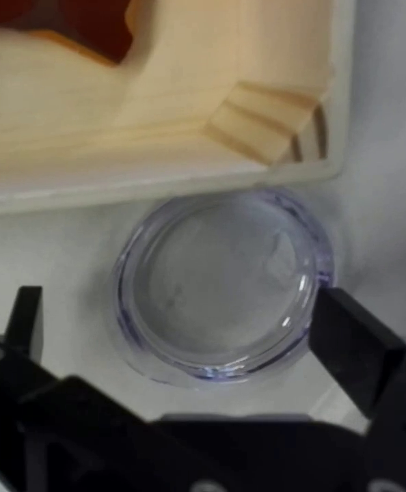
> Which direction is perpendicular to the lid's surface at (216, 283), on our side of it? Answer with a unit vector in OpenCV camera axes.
x=0.25, y=0.34, z=-0.91
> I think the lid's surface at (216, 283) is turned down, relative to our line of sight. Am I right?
Yes
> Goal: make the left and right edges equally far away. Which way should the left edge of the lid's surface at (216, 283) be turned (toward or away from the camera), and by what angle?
Turn it away from the camera by 17 degrees
